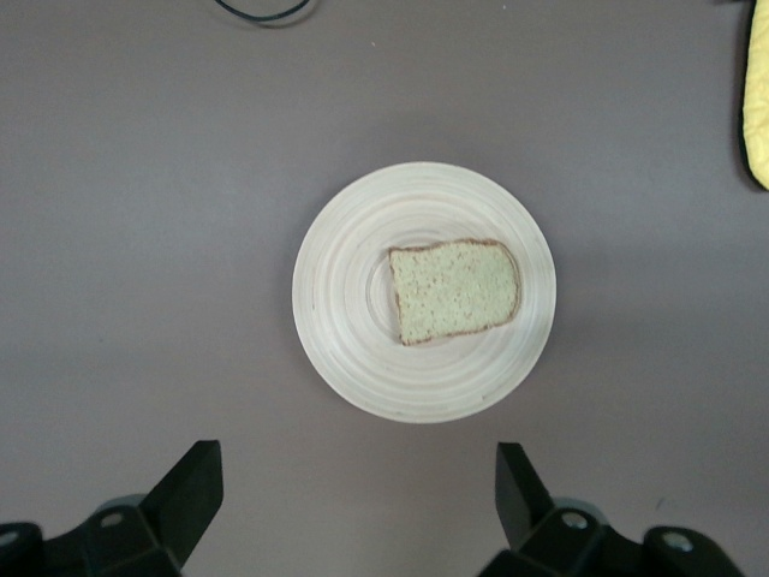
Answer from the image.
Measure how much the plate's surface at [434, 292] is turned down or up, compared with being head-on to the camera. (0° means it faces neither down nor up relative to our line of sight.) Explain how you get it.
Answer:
Normal (right, down, forward): [-0.05, 0.12, -0.99]
Result: 8° down
